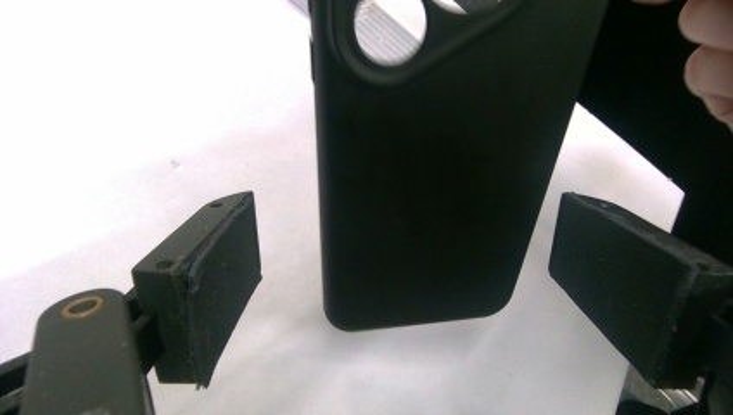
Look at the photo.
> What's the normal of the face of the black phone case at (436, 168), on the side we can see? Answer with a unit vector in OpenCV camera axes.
x=0.19, y=0.51, z=-0.84
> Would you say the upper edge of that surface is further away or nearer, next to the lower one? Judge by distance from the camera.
Nearer.
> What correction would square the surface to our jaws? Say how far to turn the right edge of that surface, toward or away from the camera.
Turn it 11° toward the camera.
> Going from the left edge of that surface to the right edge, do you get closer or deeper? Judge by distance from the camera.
Deeper.
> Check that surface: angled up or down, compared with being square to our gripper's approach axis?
Down.
